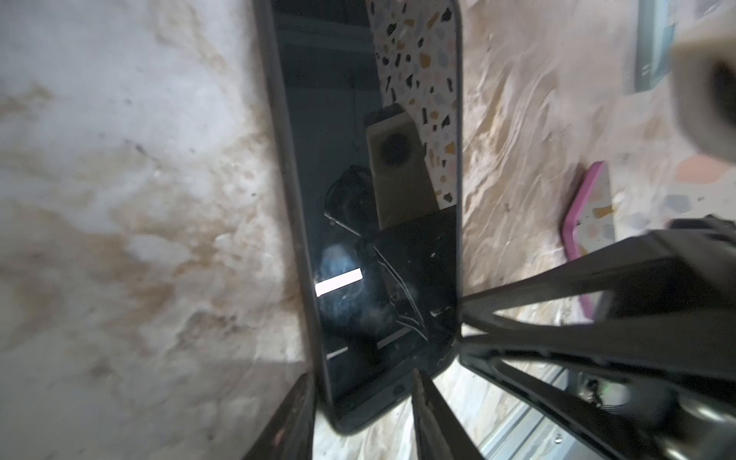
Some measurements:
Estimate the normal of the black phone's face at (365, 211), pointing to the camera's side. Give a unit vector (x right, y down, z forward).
(0.53, 0.11, -0.84)

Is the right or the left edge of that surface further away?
right

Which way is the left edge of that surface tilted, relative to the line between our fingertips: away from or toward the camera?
toward

